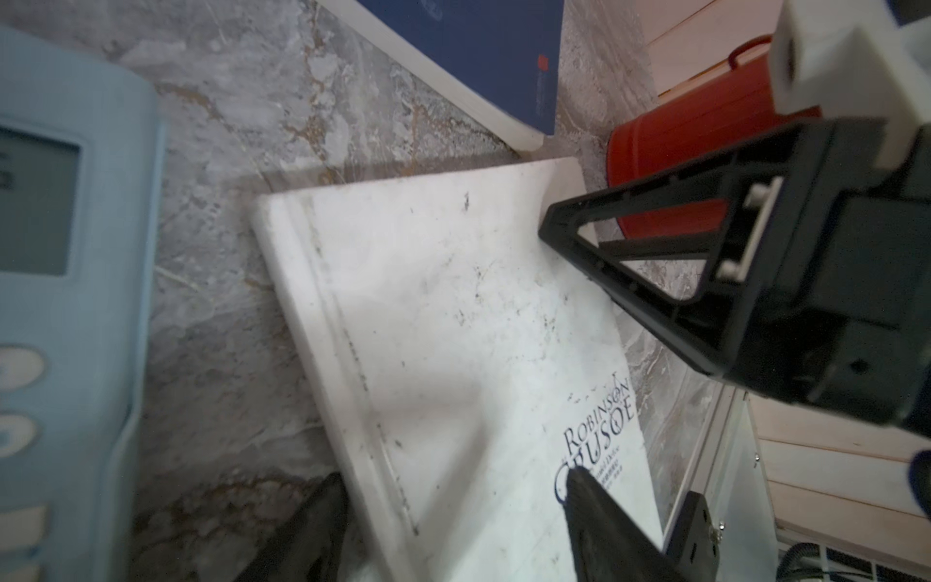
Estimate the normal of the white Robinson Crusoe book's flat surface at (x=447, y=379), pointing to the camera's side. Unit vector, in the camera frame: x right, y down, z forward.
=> [0.65, -0.12, -0.75]
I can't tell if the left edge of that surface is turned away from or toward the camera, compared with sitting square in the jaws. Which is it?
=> toward the camera
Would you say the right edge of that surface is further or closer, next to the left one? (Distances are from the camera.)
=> further
